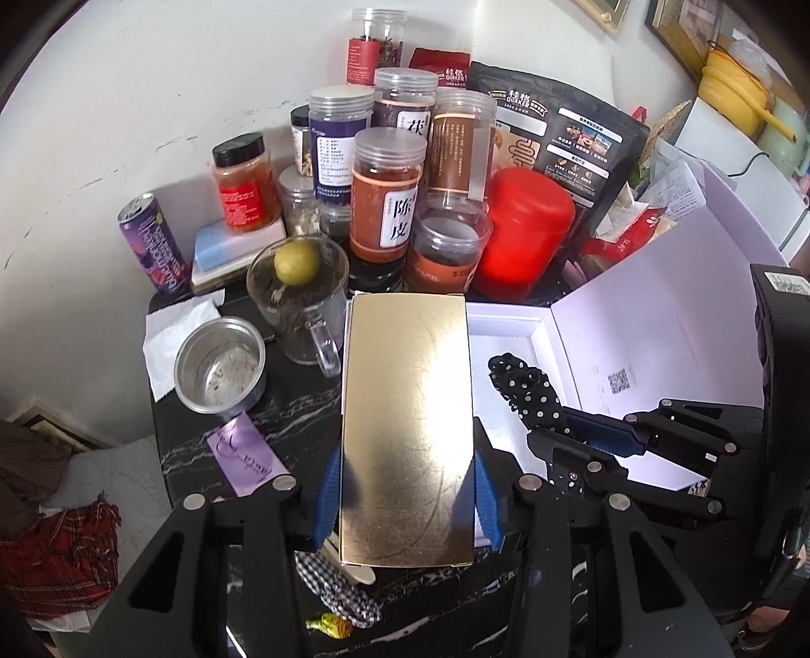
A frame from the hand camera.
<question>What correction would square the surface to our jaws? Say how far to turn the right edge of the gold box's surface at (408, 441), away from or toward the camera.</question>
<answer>turn it 2 degrees toward the camera</answer>
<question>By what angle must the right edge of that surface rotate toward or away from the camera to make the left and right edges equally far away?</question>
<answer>turn it 4 degrees toward the camera</answer>
